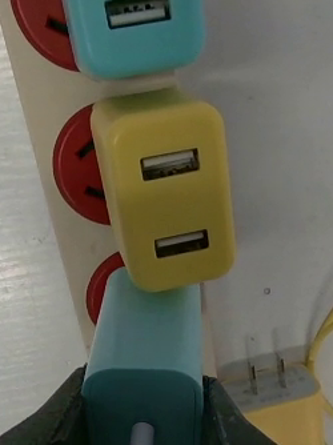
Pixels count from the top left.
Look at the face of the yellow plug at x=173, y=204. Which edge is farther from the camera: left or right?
Right.
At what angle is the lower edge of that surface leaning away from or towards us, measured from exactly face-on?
Away by 18°.
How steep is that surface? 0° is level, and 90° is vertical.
3°.
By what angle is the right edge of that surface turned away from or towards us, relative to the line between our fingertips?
Away by 9°.
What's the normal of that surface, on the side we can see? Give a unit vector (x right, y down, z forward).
[0.13, 0.33, -0.93]
